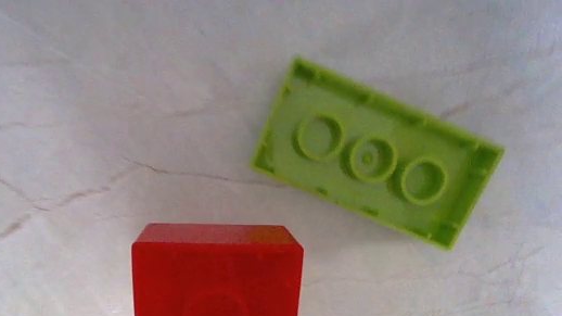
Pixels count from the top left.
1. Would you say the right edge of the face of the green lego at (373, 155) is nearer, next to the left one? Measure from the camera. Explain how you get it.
Normal (right, down, forward): (0.15, -0.01, -0.99)
Result: no
